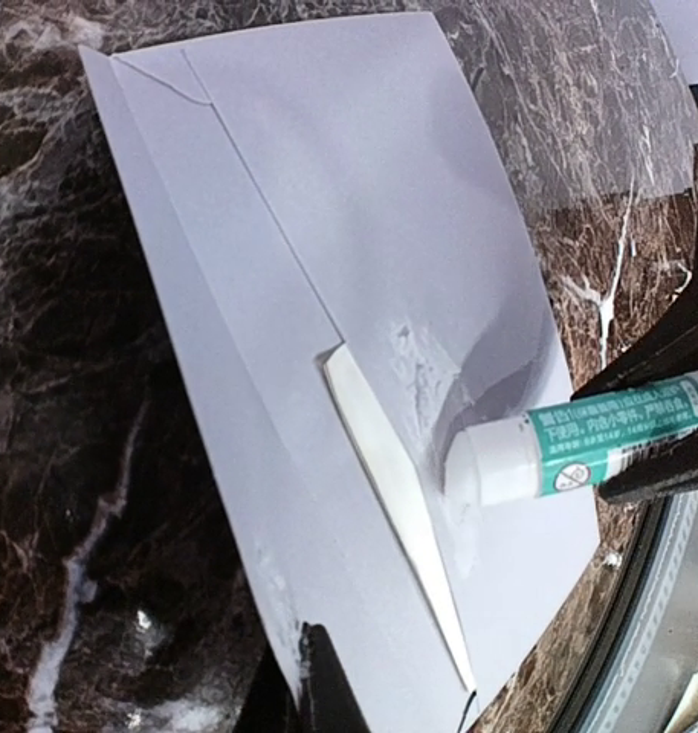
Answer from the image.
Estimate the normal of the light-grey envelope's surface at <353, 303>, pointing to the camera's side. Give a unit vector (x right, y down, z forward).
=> (0.64, -0.01, -0.77)
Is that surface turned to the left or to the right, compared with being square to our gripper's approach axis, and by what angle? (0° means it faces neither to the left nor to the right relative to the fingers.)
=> right by 36 degrees
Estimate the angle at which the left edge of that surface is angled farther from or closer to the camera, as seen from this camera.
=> closer by 40 degrees
